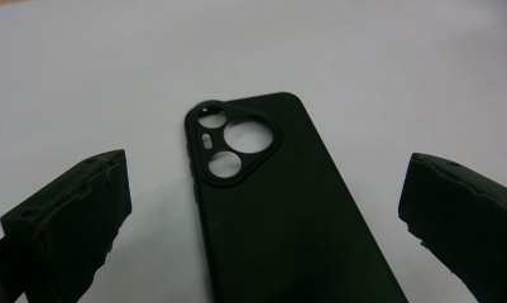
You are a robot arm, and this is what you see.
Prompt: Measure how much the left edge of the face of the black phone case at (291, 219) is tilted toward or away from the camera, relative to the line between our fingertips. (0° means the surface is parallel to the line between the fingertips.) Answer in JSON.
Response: {"direction": "none", "degrees": 0}

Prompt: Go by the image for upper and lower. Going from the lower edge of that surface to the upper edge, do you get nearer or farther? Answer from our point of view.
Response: Farther.

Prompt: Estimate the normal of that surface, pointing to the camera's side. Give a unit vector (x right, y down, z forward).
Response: x=0.05, y=-0.60, z=-0.80

